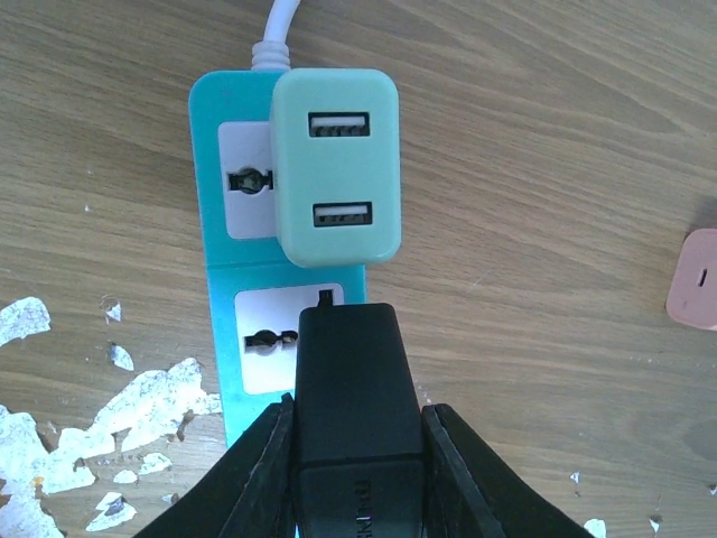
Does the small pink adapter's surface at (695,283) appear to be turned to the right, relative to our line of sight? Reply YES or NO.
NO

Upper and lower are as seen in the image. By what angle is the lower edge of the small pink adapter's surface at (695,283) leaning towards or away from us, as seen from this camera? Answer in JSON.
{"direction": "towards", "degrees": 10}

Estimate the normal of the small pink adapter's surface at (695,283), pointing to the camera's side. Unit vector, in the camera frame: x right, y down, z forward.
x=-0.97, y=-0.15, z=-0.22

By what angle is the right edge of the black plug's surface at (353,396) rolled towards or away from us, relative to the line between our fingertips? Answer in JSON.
{"direction": "none", "degrees": 0}

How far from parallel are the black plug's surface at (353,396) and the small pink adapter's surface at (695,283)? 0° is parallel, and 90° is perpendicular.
75 degrees.

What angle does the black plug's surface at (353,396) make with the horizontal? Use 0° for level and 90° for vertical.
68 degrees.

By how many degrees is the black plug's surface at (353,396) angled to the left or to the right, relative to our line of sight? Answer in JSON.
{"direction": "left", "degrees": 2}

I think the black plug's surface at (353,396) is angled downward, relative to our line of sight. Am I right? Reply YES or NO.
NO

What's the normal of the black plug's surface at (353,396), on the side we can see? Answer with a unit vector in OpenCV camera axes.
x=-0.01, y=-0.84, z=-0.54

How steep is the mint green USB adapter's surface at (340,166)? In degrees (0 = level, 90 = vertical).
1 degree.

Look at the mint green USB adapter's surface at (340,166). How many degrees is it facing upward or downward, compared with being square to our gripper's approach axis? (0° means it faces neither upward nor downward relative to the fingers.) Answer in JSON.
{"direction": "up", "degrees": 16}

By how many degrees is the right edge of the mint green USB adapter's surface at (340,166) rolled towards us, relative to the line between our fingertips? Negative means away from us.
-11

